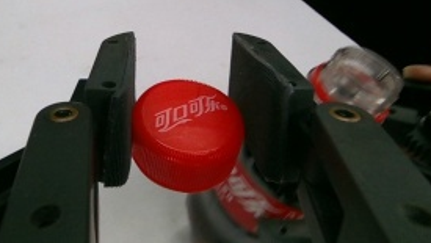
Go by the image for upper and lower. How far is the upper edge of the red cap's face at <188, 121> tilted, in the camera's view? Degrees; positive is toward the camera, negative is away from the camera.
-35
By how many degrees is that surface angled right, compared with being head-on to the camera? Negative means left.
10
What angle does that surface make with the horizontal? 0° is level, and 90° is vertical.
12 degrees
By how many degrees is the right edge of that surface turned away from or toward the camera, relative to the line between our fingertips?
Away from the camera by 4 degrees
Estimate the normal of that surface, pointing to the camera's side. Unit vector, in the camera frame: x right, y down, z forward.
x=0.20, y=-0.57, z=-0.80
